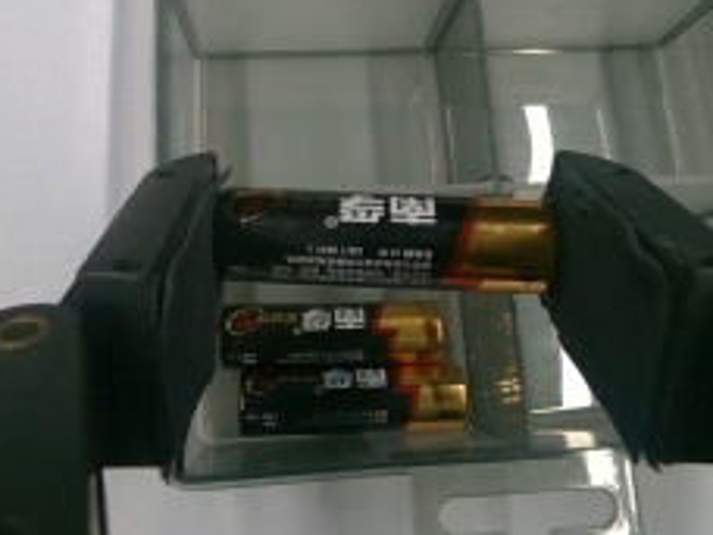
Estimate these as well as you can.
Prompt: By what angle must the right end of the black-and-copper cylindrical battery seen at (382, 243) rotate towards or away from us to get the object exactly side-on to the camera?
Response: Turn it 4° towards us

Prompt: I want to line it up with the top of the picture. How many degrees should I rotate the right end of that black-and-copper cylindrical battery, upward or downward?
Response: Turn it 2° up

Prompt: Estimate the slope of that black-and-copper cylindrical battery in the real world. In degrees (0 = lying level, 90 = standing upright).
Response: 4°

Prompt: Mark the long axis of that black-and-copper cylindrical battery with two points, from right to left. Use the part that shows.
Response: (555, 249) and (215, 237)

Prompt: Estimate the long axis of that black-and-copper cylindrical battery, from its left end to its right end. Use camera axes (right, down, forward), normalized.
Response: x=1.00, y=0.03, z=0.03

